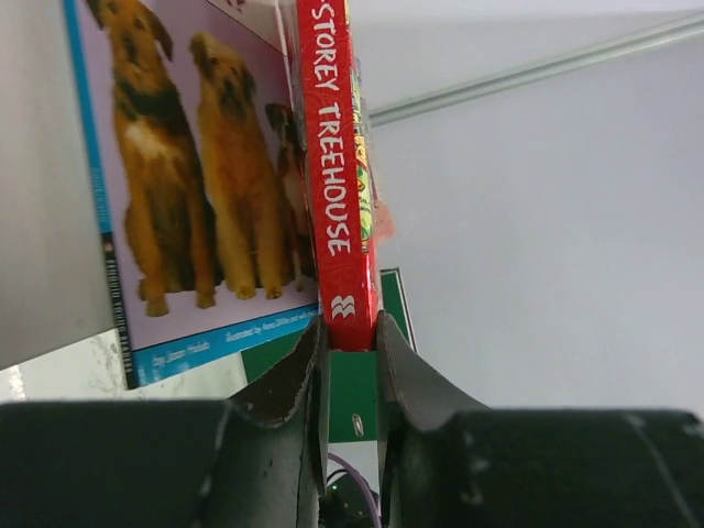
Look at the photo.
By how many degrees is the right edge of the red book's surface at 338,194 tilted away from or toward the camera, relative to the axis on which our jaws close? 4° toward
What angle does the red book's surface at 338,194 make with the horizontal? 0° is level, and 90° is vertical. 72°
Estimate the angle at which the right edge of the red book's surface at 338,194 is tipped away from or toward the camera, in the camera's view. 7° toward
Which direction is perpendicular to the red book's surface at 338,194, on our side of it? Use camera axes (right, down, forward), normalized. x=-0.09, y=0.04, z=-0.99
